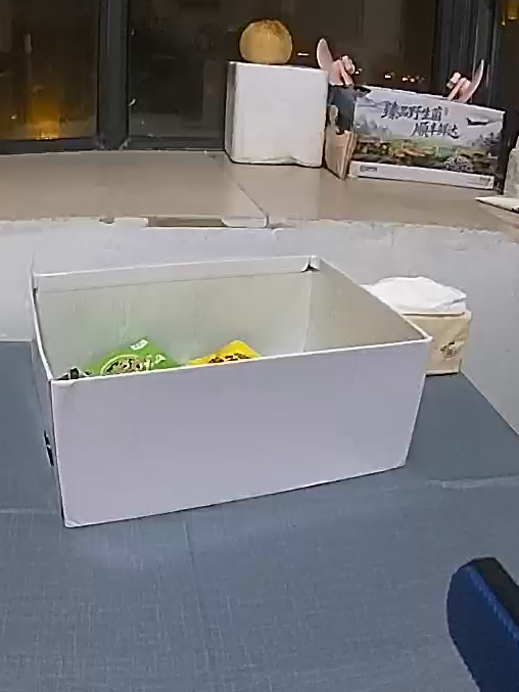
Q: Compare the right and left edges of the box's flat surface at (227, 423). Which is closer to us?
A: the left edge
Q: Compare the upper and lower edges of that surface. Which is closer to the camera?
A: the upper edge
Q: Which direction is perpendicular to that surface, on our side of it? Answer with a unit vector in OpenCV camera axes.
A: x=0.38, y=0.43, z=-0.82
